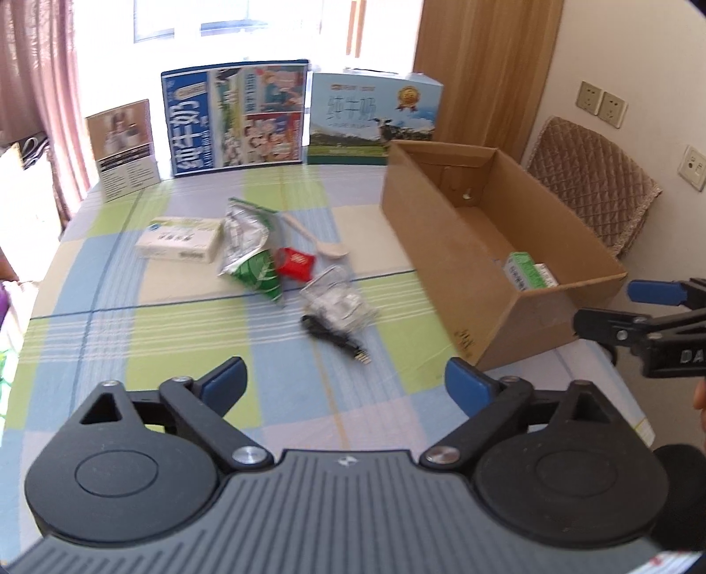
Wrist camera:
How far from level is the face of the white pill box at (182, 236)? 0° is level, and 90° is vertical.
1°
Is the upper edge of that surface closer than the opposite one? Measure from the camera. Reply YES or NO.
NO
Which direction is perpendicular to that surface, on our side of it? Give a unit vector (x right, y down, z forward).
x=0.12, y=-0.67, z=-0.73
